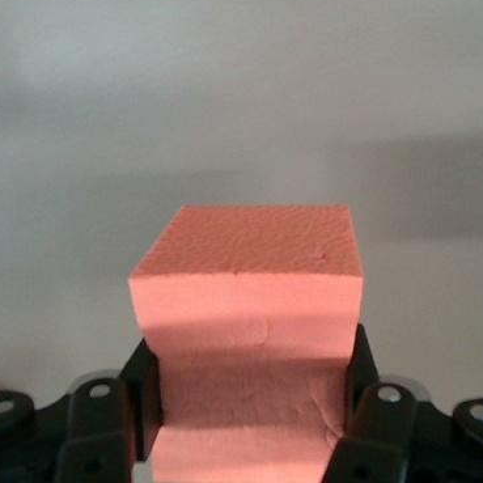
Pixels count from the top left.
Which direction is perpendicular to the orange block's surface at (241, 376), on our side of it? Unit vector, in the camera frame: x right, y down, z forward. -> (-0.12, 0.36, -0.92)
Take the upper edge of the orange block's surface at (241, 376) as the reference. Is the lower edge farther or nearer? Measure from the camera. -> farther
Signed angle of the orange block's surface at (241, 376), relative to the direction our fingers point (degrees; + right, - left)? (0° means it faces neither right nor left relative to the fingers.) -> -2
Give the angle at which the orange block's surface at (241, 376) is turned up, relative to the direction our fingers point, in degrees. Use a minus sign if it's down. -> -9
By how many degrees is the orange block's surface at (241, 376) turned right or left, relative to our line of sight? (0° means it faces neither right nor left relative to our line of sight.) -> left by 8°
